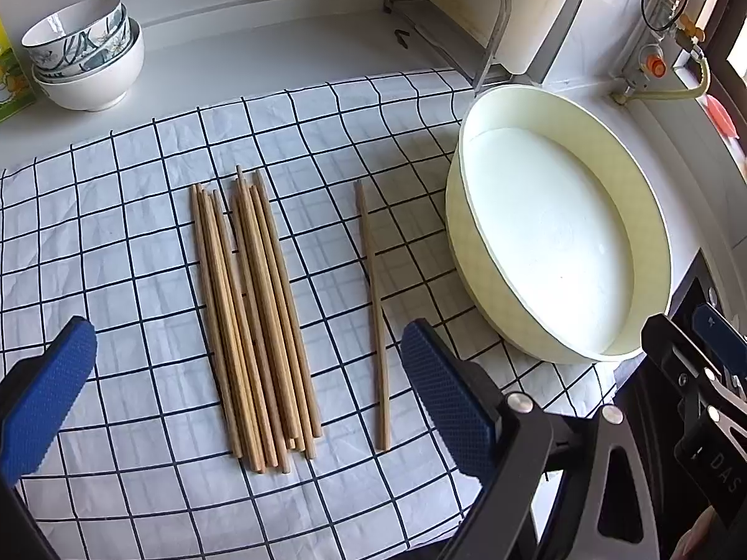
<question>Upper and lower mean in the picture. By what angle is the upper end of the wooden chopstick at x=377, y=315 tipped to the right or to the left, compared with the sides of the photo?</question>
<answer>To the left by 6°</answer>
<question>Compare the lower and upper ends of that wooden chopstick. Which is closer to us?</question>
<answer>The lower end</answer>
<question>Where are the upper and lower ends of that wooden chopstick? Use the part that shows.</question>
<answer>x=358, y=179 and x=385, y=450</answer>
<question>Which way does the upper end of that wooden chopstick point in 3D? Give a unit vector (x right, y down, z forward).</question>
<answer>(-0.13, -0.93, 0.33)</answer>
